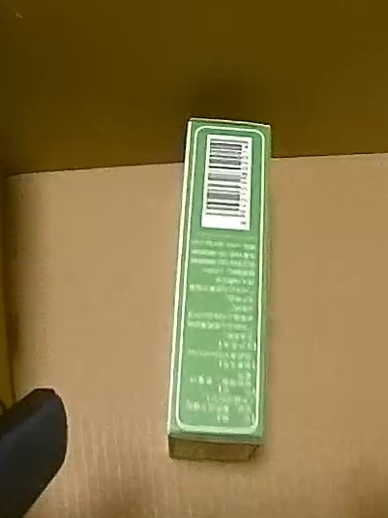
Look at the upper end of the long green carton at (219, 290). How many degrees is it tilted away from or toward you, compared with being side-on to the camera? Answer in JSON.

{"direction": "away", "degrees": 22}

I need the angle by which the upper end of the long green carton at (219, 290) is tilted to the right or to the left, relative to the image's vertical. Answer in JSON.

{"direction": "right", "degrees": 4}

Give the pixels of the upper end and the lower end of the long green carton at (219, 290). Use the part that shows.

(233, 119) and (207, 460)

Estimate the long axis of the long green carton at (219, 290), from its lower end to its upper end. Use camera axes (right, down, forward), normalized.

(0.09, -0.92, 0.39)

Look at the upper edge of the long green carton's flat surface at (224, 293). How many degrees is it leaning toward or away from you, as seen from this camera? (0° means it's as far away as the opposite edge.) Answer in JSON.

{"direction": "away", "degrees": 20}

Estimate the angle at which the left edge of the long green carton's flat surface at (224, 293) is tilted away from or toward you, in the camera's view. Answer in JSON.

{"direction": "toward", "degrees": 4}

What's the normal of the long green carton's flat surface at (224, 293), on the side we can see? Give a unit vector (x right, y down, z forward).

(0.02, -0.39, -0.92)

